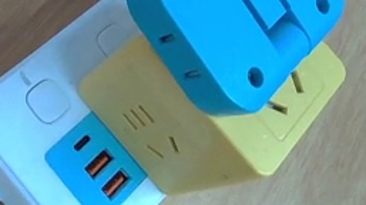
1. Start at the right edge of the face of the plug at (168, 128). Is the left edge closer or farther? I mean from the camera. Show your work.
Normal (right, down, forward): x=-0.57, y=0.59, z=-0.57
Result: farther
